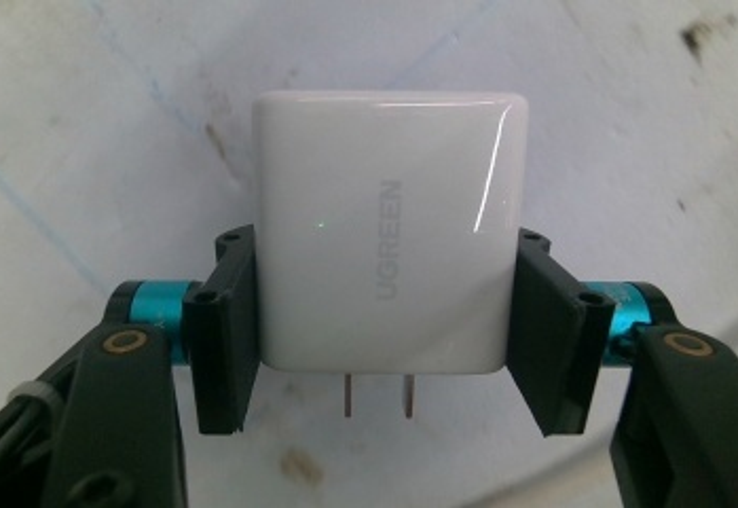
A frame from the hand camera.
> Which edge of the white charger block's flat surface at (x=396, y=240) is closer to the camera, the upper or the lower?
upper
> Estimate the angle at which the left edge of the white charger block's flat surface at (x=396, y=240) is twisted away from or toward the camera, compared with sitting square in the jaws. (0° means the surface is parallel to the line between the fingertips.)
0°
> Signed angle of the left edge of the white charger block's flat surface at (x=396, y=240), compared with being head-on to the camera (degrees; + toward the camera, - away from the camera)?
7
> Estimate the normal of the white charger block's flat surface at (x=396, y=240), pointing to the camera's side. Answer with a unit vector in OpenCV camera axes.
[0.06, 0.25, -0.97]
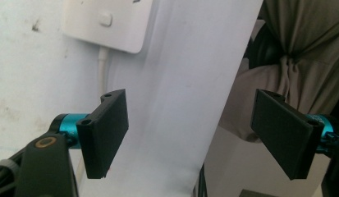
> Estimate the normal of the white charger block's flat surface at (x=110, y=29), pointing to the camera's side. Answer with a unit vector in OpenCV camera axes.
[0.09, 0.27, -0.96]
